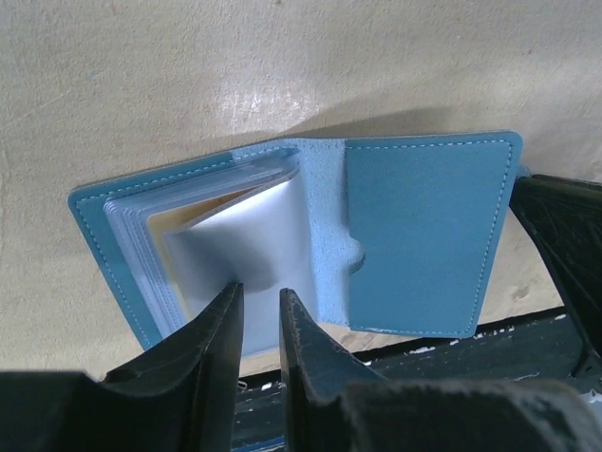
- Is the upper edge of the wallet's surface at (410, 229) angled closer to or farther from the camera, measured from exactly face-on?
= Closer.
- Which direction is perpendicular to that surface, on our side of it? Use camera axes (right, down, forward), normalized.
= x=-0.09, y=0.58, z=-0.81
